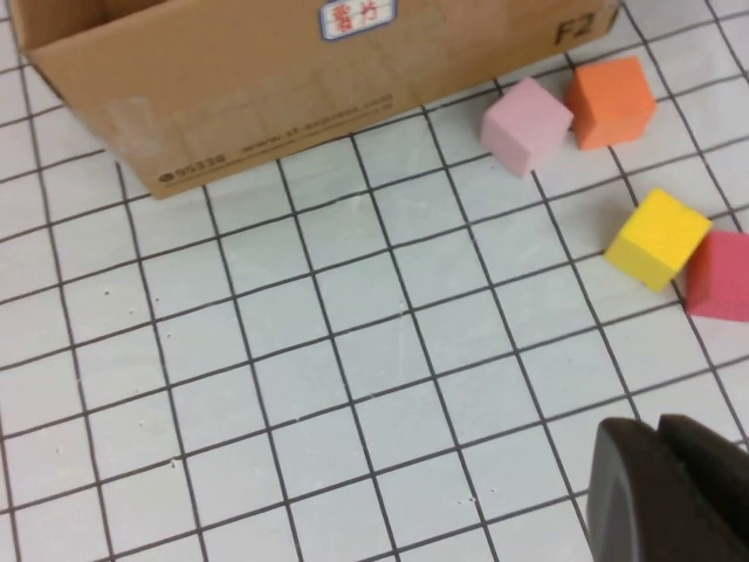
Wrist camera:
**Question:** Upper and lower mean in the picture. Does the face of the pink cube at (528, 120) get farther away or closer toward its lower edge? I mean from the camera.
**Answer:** Closer.

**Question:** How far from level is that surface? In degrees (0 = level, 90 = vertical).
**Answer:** 2°.

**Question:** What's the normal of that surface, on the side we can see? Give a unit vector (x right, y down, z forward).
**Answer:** [-0.07, -0.29, -0.96]

